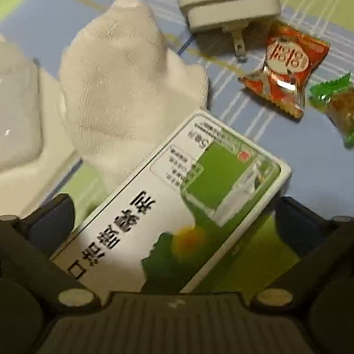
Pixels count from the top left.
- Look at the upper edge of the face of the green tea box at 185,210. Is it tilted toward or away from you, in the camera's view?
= Away from me.
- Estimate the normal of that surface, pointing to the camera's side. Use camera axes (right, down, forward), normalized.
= (-0.13, -0.42, -0.90)
